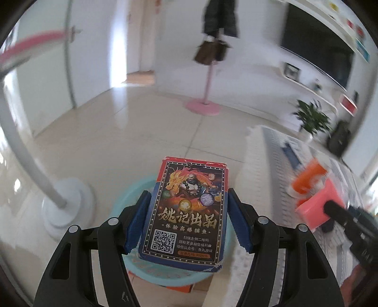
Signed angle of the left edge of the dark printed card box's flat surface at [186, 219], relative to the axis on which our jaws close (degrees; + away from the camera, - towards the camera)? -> 1
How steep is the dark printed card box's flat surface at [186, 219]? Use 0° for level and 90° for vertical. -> 9 degrees
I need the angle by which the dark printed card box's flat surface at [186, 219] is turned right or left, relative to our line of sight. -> 1 degree left
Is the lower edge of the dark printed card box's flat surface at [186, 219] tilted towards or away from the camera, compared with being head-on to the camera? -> Towards the camera
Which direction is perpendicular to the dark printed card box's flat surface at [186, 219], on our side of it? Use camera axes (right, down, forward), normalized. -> (0.00, -0.66, -0.75)
